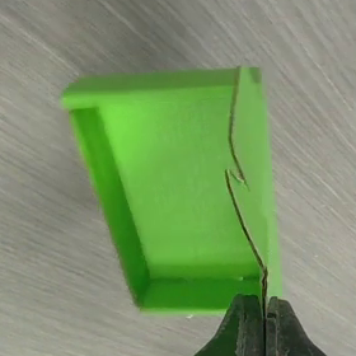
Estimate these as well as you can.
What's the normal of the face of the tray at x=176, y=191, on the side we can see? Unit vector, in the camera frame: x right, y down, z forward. x=-0.22, y=0.53, z=-0.82
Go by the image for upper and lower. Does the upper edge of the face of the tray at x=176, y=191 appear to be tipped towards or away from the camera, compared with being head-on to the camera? towards the camera
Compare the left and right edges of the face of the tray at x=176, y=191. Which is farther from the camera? the left edge
